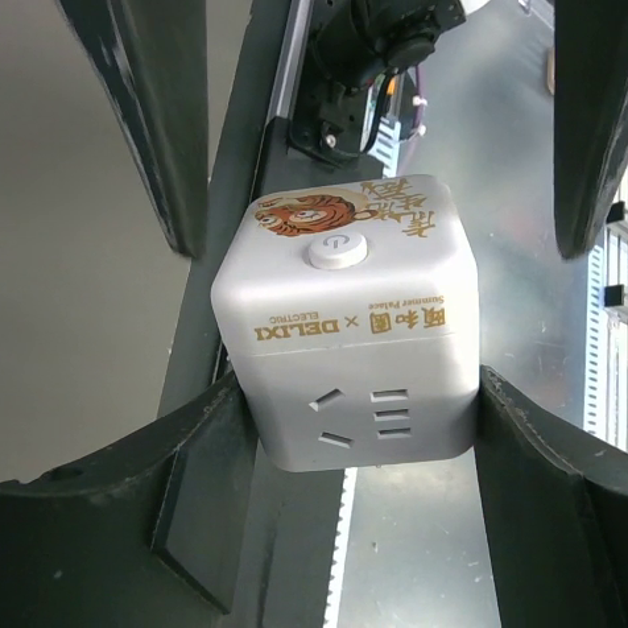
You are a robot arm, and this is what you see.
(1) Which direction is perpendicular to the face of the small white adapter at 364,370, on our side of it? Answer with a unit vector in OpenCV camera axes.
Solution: x=-0.09, y=0.58, z=-0.81
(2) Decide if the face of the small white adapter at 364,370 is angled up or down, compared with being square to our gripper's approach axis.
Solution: up
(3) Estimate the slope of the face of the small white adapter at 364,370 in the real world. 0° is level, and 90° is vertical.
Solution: 56 deg
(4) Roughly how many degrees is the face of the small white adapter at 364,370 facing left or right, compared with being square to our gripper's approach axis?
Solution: 0 deg
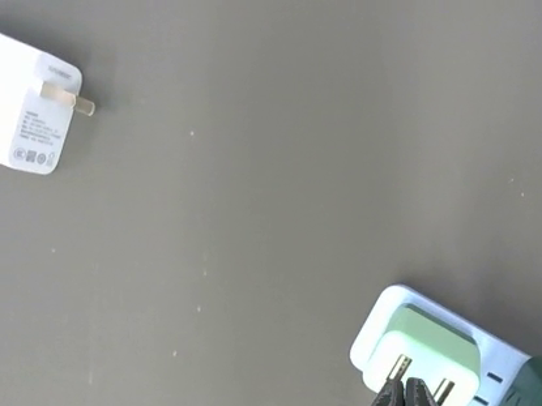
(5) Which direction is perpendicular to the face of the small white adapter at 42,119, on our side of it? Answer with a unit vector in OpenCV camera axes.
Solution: x=0.82, y=0.41, z=-0.40
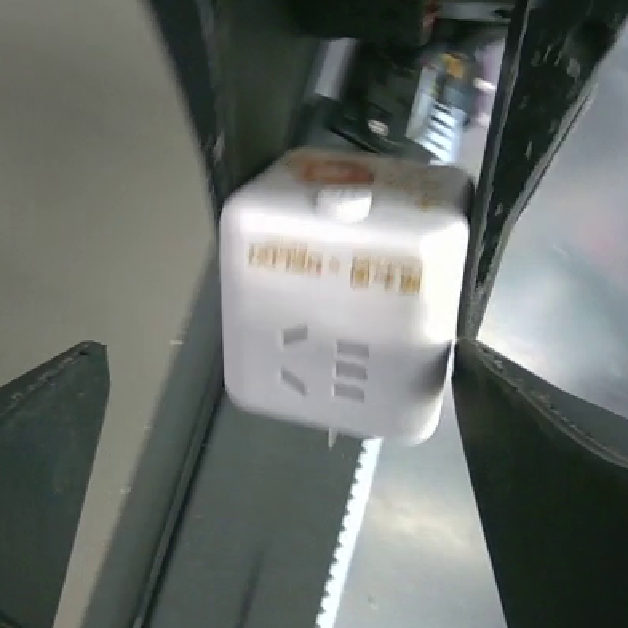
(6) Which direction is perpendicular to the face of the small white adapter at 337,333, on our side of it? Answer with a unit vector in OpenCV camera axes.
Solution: x=-0.28, y=0.48, z=-0.83
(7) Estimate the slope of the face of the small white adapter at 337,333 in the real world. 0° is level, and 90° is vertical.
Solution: 57 deg
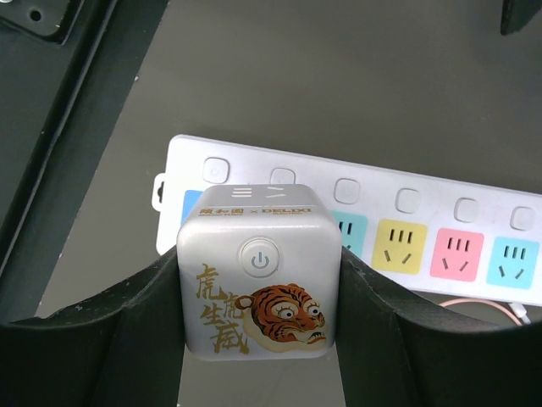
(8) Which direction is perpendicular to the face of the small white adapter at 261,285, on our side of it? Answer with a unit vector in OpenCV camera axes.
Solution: x=0.04, y=0.13, z=-0.99
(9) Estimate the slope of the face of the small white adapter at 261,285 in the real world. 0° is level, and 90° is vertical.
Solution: 3 deg
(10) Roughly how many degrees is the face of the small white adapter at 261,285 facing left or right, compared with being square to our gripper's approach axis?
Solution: right by 2 deg
